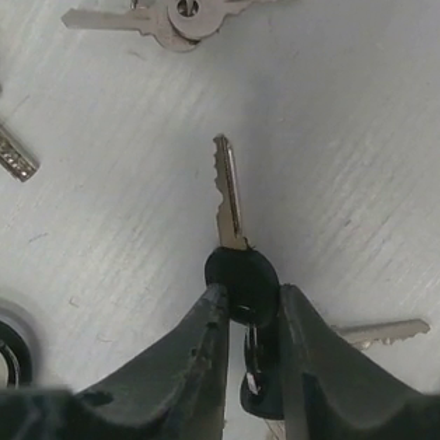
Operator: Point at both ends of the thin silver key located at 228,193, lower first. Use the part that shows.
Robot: 233,251 and 222,134
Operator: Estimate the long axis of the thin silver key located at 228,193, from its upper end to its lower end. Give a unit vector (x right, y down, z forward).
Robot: x=0.10, y=0.97, z=0.22
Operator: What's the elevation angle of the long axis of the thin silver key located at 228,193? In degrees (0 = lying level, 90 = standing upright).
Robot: 1°
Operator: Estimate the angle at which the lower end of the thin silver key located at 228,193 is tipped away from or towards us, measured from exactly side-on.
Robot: 10° away from us
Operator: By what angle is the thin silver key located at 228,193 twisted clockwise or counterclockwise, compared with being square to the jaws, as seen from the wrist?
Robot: 6° counterclockwise
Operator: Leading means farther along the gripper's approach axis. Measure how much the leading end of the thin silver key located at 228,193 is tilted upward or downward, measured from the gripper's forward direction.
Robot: 54° upward
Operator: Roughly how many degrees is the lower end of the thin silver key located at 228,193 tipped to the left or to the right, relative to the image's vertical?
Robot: 6° to the right
